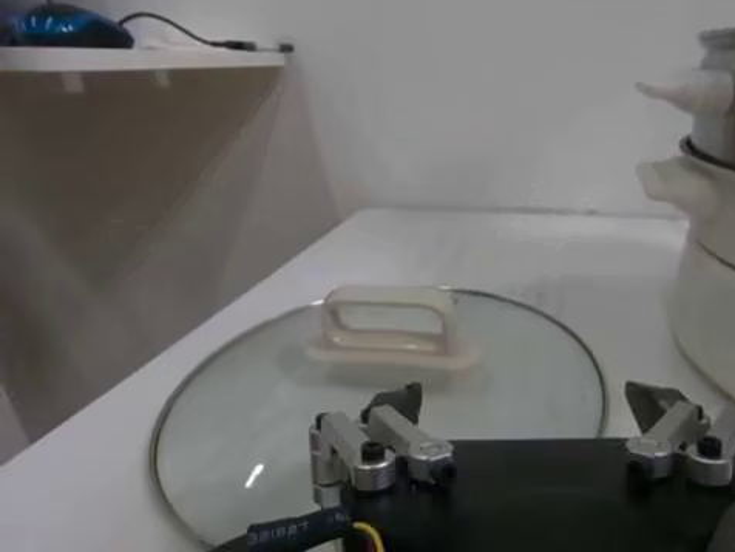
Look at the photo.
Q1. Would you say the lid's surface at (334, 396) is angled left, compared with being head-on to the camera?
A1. yes

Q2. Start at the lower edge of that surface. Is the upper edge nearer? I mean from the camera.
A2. no

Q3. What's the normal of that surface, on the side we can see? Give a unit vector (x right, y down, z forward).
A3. [-0.10, -0.91, -0.41]

